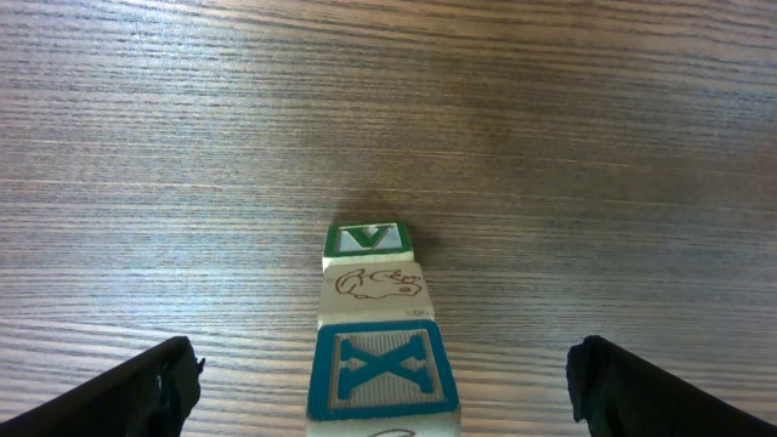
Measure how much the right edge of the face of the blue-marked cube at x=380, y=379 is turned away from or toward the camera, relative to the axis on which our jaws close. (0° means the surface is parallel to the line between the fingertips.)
1° toward the camera.
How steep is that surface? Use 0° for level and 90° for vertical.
87°.
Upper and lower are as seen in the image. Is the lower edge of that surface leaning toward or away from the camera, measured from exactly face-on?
Toward the camera.
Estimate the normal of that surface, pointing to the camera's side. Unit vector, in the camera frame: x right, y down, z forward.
[-0.01, -0.92, -0.39]
